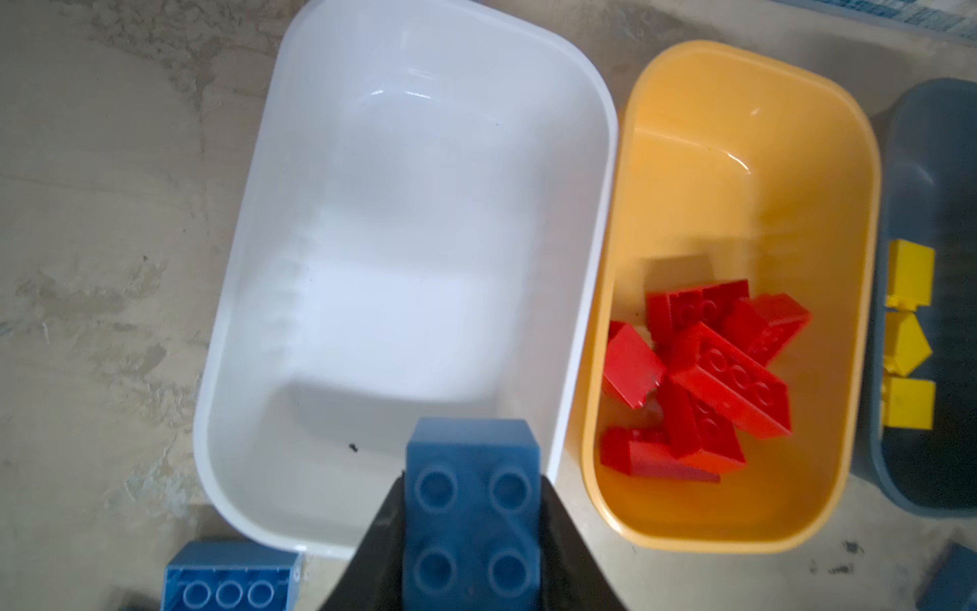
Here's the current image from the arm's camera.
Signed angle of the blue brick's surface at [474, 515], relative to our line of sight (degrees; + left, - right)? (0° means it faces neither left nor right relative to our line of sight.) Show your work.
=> Normal (right, down, forward): (0.07, -0.15, -0.99)
Result: -2
